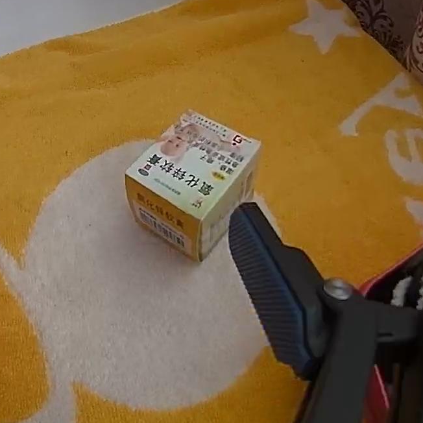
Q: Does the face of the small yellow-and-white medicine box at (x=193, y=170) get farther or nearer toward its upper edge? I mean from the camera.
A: Farther
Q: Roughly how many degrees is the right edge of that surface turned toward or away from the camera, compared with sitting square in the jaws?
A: 12 degrees toward
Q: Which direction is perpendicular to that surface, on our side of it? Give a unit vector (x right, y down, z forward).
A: [0.00, -0.49, -0.87]
